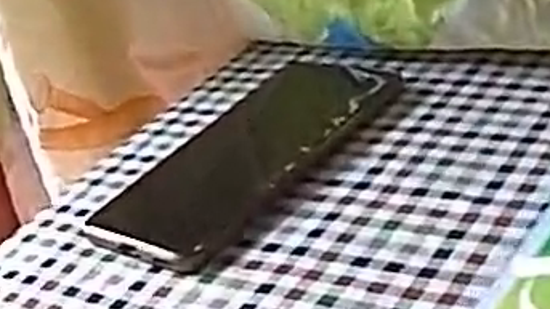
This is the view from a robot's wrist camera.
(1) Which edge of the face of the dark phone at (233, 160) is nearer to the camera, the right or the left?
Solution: The right edge
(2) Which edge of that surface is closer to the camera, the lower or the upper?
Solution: The lower edge
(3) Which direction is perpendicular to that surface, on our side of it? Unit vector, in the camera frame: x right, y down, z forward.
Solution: x=-0.24, y=-0.85, z=-0.47
